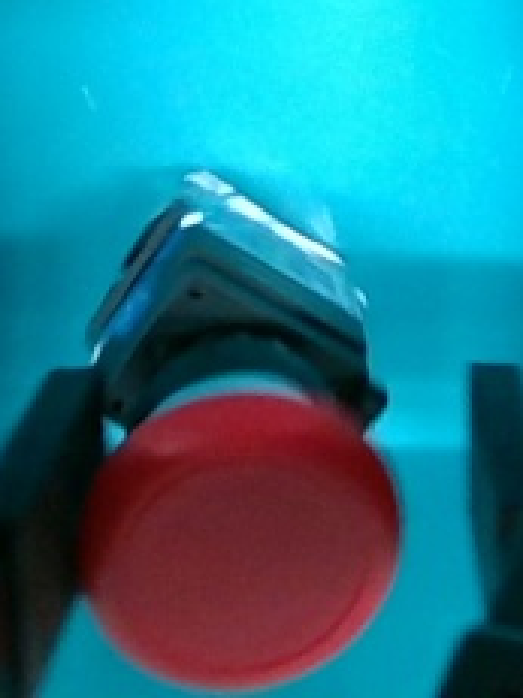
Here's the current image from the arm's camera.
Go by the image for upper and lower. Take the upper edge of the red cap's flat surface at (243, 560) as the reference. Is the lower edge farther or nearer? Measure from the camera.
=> farther
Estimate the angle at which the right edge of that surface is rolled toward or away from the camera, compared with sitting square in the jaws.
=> 3 degrees away
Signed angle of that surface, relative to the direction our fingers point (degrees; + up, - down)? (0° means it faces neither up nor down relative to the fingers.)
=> -3
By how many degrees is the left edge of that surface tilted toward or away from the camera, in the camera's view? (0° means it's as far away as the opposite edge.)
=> 2 degrees away
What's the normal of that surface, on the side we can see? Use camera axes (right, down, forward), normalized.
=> [-0.02, 0.43, -0.90]
